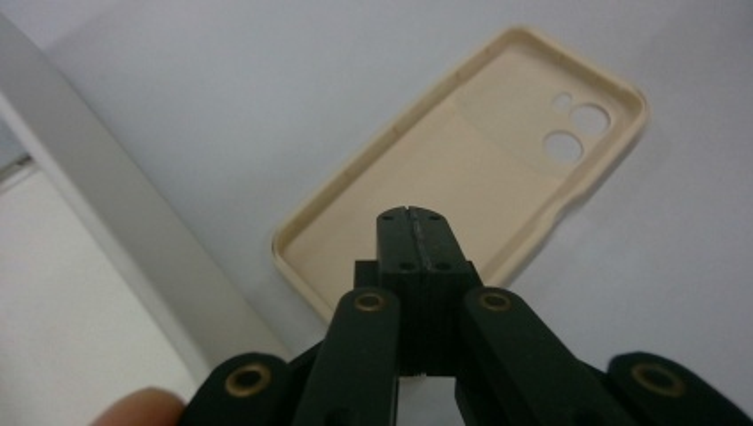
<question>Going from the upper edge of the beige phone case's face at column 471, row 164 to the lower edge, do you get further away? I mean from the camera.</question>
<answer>nope</answer>
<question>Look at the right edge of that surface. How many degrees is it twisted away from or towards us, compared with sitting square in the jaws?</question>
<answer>towards by 4°</answer>
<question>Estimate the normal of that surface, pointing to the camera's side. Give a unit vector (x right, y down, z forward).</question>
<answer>x=-0.07, y=-0.38, z=-0.92</answer>
